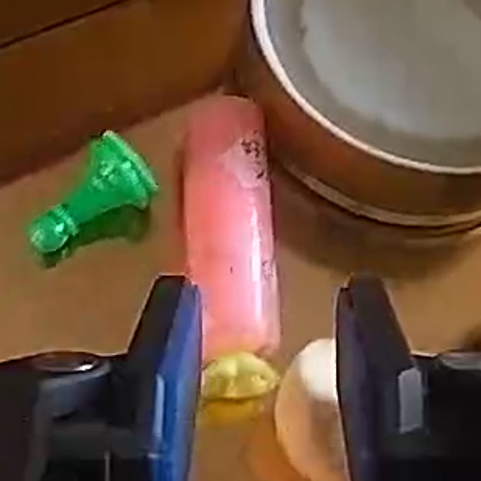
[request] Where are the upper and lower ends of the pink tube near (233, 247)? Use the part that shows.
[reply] (218, 95) and (248, 399)
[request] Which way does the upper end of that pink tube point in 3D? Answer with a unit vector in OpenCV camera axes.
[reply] x=-0.09, y=-0.93, z=0.37
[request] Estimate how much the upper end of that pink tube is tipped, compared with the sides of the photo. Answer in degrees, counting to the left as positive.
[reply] 6
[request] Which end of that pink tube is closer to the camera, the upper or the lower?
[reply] lower
